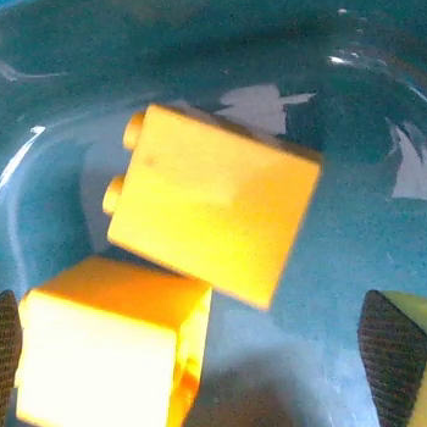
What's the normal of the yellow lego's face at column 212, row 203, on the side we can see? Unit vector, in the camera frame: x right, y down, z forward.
x=-0.23, y=0.20, z=-0.95
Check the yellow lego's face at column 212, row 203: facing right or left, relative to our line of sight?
left
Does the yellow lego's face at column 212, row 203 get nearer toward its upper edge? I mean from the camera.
yes
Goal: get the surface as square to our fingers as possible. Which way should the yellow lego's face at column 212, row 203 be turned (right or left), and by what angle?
turn it 18° right
